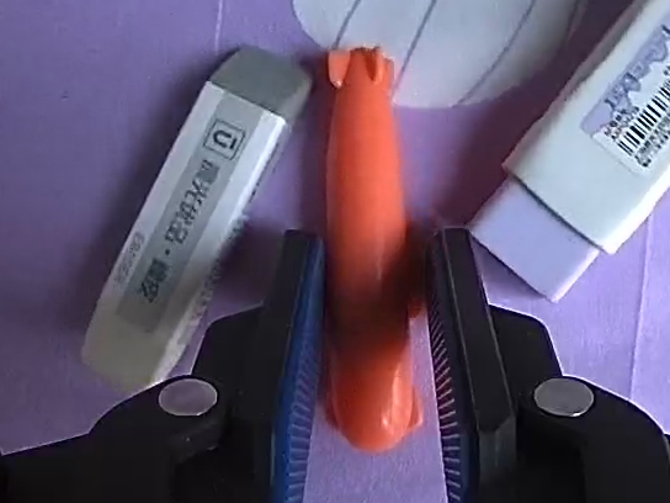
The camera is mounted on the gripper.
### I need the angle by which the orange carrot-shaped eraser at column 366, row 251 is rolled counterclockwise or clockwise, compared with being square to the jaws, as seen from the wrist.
4° counterclockwise

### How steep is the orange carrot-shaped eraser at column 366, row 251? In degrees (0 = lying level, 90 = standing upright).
1°

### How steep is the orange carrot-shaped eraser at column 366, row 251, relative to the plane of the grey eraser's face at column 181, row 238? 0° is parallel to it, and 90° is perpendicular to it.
3°

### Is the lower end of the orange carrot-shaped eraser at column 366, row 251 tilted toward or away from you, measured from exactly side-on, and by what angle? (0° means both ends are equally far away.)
4° toward me

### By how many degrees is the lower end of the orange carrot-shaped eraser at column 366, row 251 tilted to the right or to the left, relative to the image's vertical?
3° to the right

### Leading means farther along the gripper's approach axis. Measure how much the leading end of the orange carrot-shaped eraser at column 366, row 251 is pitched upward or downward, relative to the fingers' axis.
57° upward

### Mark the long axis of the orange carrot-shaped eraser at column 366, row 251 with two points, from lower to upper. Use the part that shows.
column 377, row 453 and column 357, row 47

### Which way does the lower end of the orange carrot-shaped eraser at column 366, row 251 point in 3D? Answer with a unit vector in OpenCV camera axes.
(0.04, 1.00, -0.06)

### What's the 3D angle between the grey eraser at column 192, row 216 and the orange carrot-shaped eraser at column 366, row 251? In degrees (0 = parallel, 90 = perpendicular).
27°

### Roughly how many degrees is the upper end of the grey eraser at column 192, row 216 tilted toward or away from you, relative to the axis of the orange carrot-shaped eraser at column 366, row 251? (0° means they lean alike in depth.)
9° toward me

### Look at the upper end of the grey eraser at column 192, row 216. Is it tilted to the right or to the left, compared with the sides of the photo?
to the right

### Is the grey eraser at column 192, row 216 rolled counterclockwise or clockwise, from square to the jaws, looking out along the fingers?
clockwise

